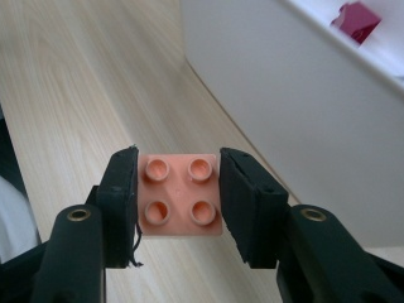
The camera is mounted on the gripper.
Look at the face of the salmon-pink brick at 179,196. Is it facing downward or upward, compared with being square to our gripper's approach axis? Up
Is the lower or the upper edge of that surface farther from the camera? The upper edge
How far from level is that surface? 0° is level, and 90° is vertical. 8 degrees
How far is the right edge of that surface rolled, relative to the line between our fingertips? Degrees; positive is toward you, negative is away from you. 1
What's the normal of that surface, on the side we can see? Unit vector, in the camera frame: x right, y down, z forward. (0.16, -0.35, -0.93)
